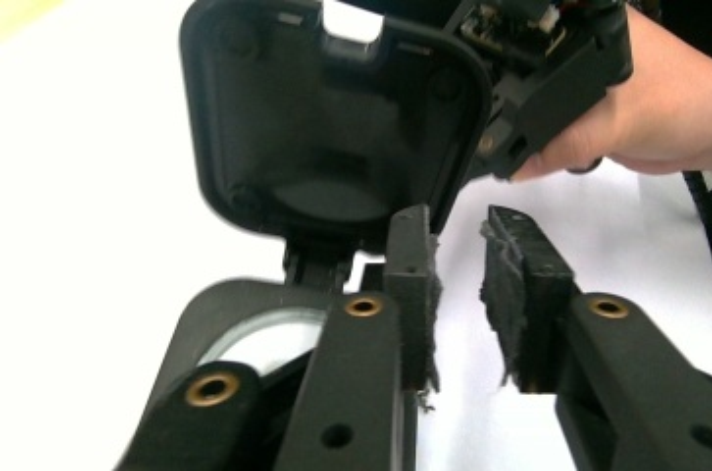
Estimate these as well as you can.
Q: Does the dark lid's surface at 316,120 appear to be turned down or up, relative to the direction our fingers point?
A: down
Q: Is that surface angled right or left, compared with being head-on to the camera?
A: left
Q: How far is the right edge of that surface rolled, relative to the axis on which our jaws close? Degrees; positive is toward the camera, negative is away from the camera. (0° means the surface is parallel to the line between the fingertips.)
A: -1
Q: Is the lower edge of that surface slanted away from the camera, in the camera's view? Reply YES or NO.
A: YES
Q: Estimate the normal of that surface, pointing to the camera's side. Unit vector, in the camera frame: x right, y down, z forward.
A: [-0.09, 0.67, -0.73]
